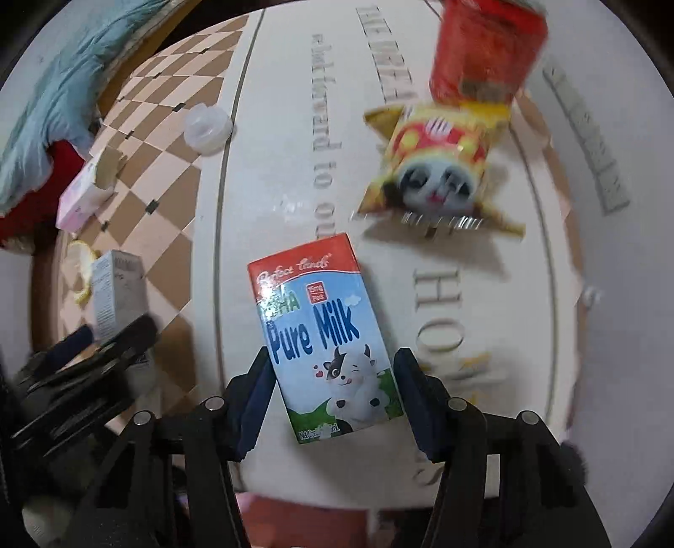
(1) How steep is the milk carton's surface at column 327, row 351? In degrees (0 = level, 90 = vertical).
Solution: 12°.
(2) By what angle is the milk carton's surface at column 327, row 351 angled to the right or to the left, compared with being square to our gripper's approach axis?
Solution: 1° right.
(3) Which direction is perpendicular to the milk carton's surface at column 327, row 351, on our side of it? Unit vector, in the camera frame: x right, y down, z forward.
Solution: x=0.03, y=-0.28, z=-0.96
